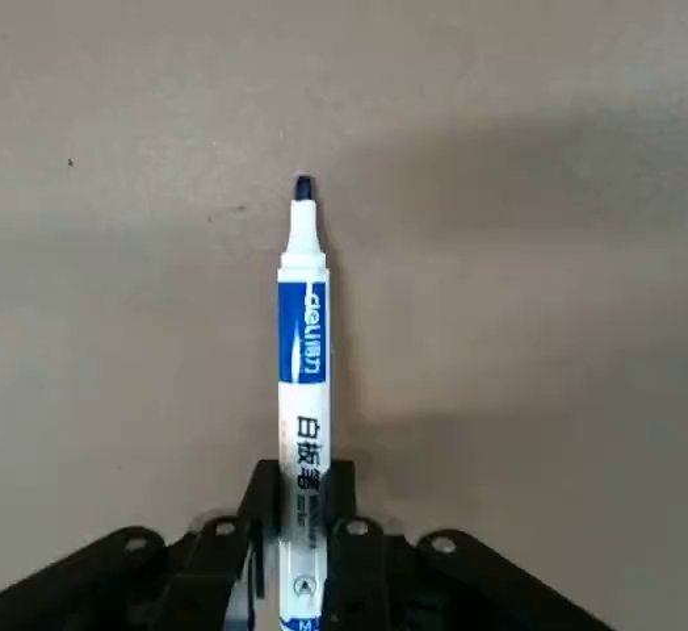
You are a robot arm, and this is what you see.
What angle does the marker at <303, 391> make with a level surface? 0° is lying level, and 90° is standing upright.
12 degrees
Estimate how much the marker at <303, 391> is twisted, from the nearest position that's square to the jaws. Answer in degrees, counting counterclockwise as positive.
0
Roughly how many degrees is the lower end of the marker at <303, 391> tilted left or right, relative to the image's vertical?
0 degrees
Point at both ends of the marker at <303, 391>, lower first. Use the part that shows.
<304, 630> and <302, 176>
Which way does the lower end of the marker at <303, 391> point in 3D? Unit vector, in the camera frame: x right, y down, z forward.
x=0.00, y=1.00, z=0.03
